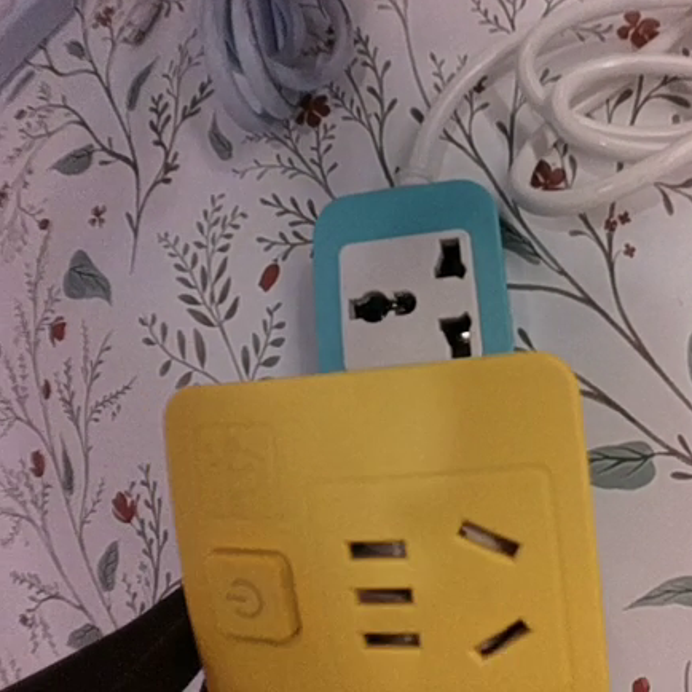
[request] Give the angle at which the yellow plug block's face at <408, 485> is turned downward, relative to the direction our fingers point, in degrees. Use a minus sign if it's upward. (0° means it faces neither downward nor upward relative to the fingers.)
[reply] -34
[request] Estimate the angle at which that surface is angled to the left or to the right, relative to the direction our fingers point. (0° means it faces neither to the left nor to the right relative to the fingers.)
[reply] 4° to the left
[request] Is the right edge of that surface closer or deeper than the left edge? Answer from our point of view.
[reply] closer
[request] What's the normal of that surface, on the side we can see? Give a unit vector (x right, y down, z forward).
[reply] x=-0.34, y=-0.08, z=-0.94
